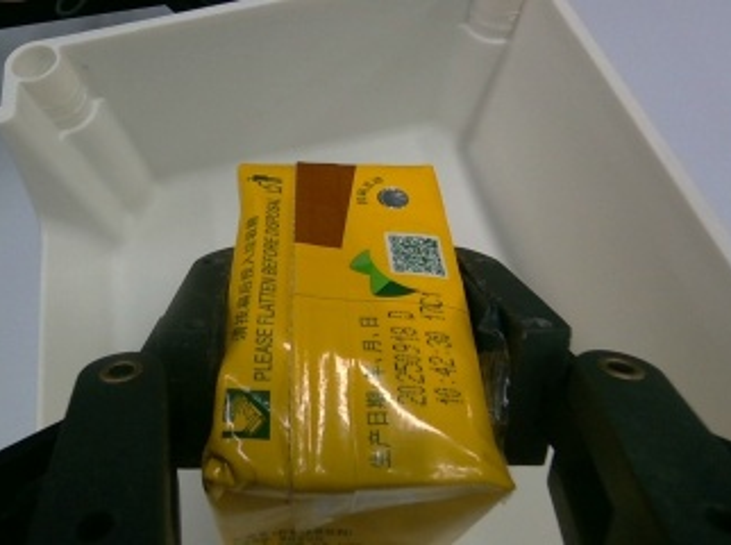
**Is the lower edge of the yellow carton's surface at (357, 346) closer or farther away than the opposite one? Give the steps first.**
Normal (right, down, forward): [0.12, -0.53, -0.84]
Result: Closer.

